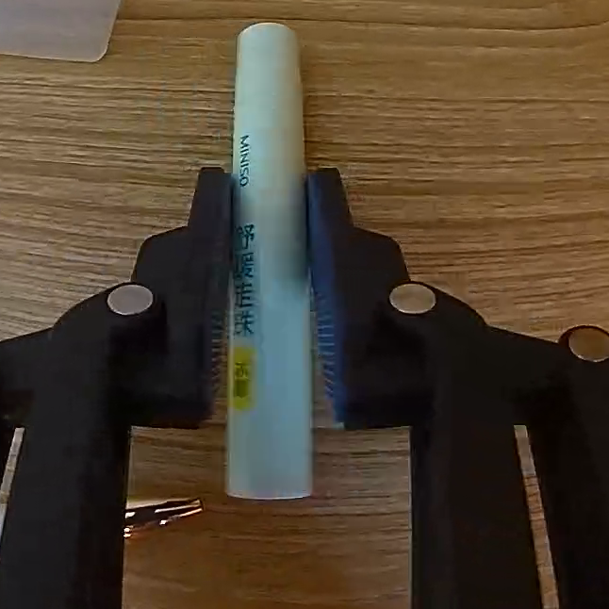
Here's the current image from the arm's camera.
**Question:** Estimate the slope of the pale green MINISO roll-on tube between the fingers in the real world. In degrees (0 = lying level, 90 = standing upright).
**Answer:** 3 degrees

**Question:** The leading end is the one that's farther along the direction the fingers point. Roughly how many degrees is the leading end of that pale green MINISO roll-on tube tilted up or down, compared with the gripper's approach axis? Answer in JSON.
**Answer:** {"direction": "up", "degrees": 41}

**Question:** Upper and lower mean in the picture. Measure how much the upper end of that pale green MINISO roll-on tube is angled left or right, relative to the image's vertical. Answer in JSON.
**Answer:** {"direction": "left", "degrees": 1}

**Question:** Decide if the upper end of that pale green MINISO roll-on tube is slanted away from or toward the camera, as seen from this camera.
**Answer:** away

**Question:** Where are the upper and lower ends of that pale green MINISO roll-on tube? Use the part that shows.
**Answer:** <264, 23> and <272, 499>

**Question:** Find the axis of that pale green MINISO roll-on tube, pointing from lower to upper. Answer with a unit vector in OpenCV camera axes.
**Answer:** x=-0.04, y=-0.99, z=0.15

